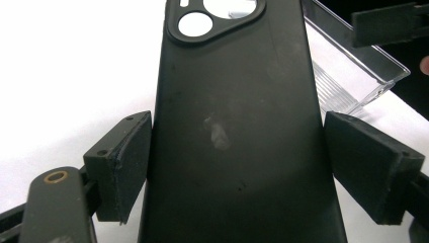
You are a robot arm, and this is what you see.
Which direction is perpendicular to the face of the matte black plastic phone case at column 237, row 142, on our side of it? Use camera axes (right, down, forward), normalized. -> x=-0.05, y=-0.31, z=-0.95
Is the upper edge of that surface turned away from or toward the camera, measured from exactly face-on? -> away from the camera
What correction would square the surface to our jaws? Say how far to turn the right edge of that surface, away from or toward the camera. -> turn it 3 degrees away from the camera
